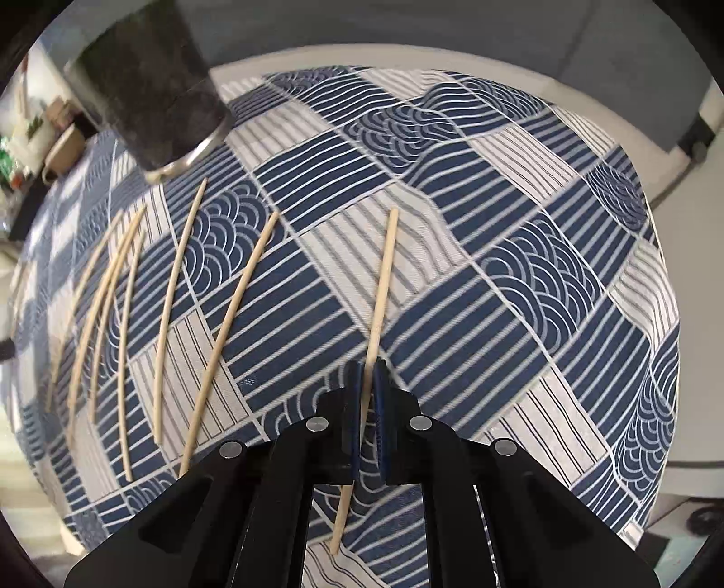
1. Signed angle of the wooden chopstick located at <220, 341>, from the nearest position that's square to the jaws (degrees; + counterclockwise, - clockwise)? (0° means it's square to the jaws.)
-20
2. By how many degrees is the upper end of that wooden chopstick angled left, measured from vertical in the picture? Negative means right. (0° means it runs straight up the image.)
-19
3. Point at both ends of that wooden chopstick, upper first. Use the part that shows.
<277, 211> and <184, 477>
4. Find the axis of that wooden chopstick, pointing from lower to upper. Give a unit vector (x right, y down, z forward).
(0.30, -0.91, 0.29)
